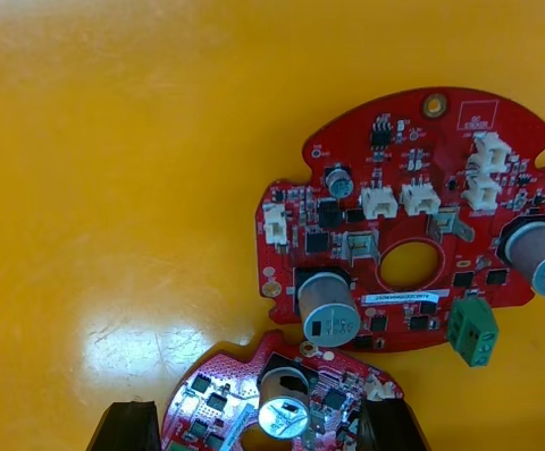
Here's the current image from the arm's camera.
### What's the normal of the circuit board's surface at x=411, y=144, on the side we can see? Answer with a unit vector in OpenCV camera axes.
[0.06, 0.53, -0.85]

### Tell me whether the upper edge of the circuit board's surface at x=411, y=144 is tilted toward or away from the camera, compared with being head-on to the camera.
toward

